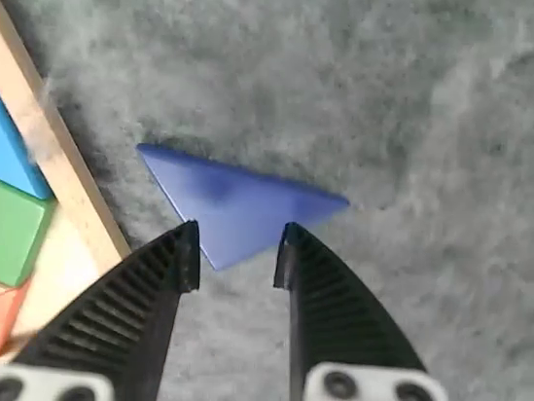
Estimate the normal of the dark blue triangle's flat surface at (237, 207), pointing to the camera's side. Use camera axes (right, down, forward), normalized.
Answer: x=0.05, y=0.50, z=-0.86
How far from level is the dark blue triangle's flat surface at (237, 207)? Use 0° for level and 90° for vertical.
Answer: 5 degrees
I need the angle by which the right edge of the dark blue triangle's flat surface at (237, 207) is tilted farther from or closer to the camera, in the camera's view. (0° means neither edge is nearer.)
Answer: 0 degrees
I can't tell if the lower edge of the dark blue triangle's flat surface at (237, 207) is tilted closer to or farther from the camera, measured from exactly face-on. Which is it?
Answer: Farther
